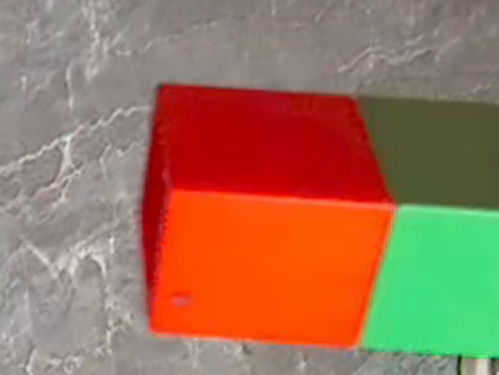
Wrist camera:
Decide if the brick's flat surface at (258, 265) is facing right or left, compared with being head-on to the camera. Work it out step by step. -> Normal (right, down, forward): x=0.16, y=0.54, z=-0.83
Result: Right
